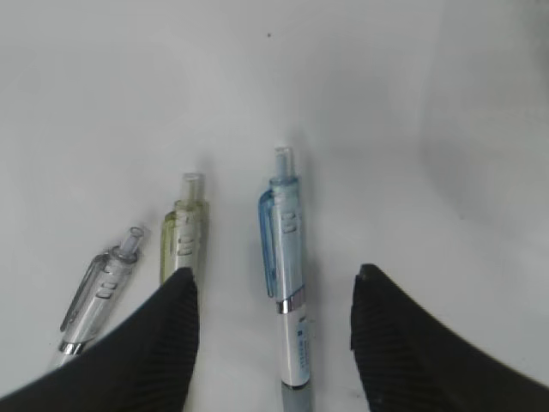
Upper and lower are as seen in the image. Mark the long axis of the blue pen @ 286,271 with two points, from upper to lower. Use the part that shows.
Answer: 276,148 and 297,411
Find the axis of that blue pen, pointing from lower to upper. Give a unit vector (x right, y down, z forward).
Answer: x=-0.08, y=-0.98, z=-0.20
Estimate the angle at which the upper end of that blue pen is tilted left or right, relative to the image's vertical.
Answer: 5° left
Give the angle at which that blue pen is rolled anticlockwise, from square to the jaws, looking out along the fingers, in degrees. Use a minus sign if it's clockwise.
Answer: 5
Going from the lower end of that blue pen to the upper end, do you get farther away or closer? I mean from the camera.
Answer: closer
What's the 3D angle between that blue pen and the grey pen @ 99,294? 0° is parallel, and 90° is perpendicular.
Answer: 36°
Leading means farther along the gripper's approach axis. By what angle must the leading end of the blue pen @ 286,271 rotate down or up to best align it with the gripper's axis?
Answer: turn it 75° down
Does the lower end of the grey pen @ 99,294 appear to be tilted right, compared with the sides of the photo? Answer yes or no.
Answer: no
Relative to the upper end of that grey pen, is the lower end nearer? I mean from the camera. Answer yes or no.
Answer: no
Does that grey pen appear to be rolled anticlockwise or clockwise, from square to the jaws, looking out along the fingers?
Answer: clockwise
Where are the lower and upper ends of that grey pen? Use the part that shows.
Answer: 56,371 and 137,227
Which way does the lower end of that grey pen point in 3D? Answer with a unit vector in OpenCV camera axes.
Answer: x=-0.52, y=0.82, z=0.23
